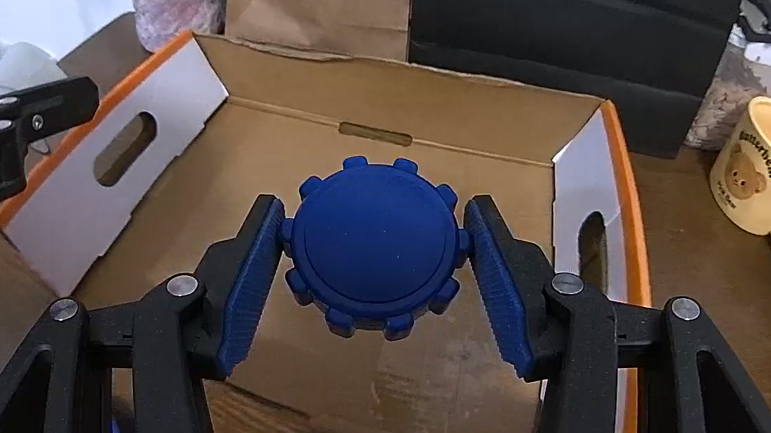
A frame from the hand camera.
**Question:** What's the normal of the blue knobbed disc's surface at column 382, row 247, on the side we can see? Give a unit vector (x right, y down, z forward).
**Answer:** x=0.04, y=-0.36, z=-0.93

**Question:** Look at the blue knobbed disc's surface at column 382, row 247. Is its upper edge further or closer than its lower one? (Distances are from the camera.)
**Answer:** Further.

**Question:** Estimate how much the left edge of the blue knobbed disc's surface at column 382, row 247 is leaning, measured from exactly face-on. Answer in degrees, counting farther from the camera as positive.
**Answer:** -2

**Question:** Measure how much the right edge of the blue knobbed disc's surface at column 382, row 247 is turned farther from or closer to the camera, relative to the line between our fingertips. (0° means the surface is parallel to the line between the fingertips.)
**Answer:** 1° farther from the camera.

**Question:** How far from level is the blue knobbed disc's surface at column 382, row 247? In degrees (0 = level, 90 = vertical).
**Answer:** 15°.

